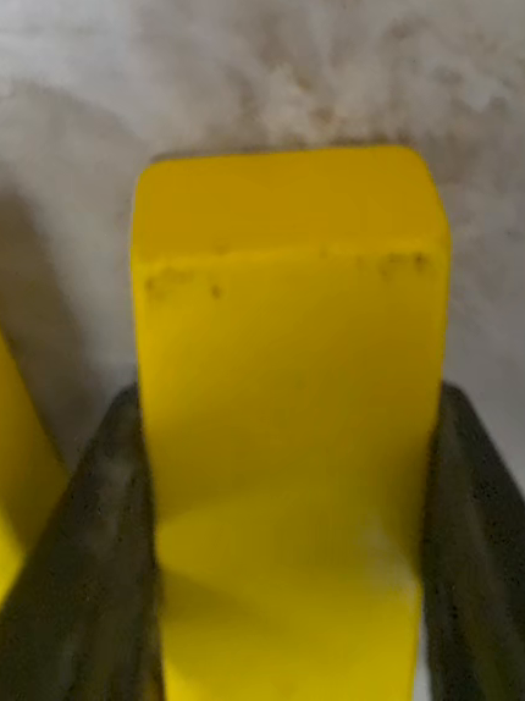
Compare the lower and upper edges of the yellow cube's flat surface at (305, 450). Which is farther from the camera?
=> lower
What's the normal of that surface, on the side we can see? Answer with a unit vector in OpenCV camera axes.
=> x=0.04, y=0.70, z=-0.72
